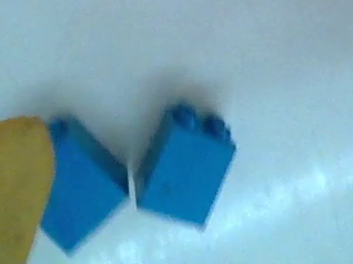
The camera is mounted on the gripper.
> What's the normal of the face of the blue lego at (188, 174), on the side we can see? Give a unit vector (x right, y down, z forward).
(0.14, 0.29, -0.95)
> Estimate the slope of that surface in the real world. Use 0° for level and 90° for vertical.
1°
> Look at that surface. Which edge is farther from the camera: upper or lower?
the lower edge
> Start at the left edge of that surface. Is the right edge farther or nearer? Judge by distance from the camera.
farther
